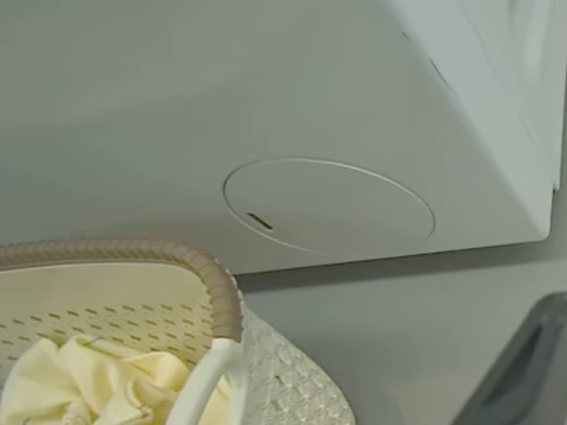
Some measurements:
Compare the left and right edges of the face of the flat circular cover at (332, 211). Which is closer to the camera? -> the right edge
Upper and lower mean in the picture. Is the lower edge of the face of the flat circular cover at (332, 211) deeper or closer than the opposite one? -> deeper
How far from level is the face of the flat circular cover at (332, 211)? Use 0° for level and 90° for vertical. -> 88 deg
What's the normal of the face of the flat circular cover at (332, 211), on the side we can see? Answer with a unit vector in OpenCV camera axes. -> (-0.19, 0.86, -0.48)
